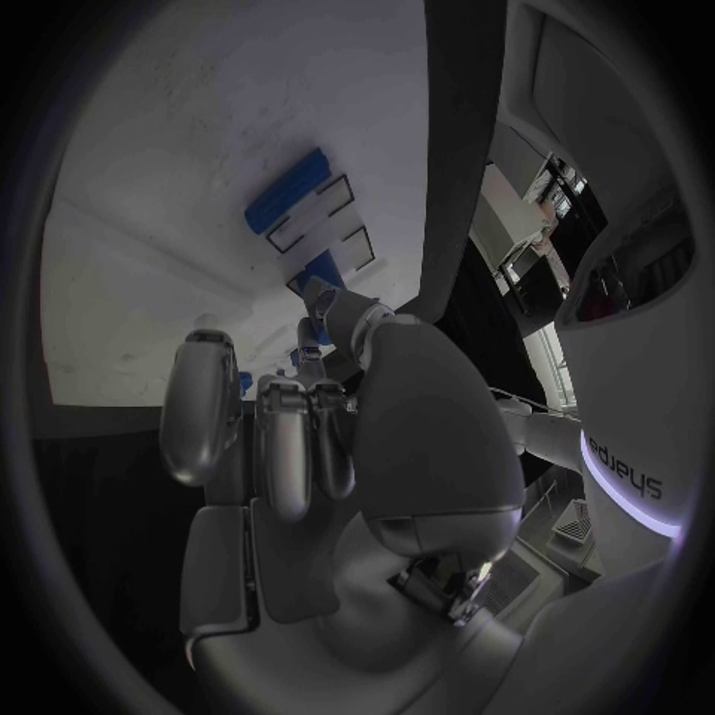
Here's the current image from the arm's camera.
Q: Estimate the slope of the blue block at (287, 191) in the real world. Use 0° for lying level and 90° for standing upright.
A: 2°
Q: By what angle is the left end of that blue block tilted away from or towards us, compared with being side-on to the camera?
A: 5° away from us
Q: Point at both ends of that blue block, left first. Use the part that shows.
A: (251, 227) and (327, 159)
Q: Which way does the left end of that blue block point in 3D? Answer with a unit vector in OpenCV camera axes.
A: x=-0.86, y=0.49, z=0.16
